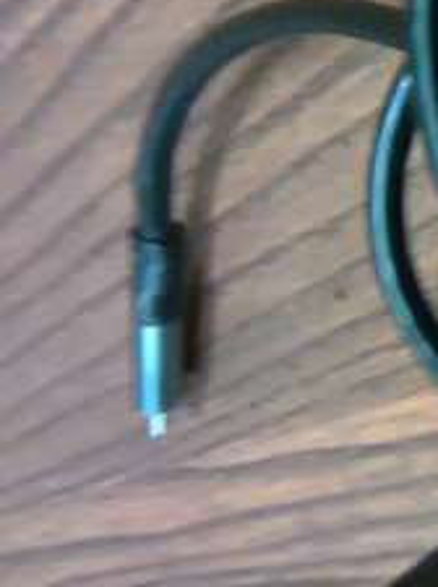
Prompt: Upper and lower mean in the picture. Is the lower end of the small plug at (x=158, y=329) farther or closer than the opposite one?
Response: Farther

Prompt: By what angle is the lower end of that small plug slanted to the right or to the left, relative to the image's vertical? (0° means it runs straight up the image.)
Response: 1° right

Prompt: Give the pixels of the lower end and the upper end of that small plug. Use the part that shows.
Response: (x=159, y=435) and (x=157, y=226)

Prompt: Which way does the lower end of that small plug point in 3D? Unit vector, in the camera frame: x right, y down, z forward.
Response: [0.04, 0.86, 0.51]

